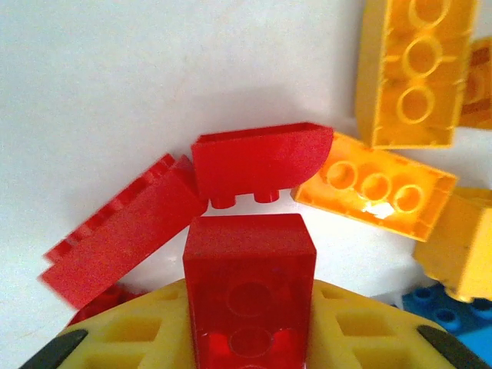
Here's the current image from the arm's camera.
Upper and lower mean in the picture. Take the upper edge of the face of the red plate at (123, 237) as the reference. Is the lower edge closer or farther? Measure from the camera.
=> Farther.
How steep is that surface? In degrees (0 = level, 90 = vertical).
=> 1°.
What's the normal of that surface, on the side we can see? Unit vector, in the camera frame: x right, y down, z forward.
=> (0.05, 0.26, -0.97)
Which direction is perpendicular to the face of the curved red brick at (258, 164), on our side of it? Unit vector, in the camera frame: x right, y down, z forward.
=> (0.06, 0.30, -0.95)
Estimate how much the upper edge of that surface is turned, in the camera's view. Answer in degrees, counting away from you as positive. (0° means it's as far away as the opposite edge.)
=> -14
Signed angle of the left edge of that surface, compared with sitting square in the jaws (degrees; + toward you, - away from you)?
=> 4
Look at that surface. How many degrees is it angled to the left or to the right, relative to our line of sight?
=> To the right by 6°.
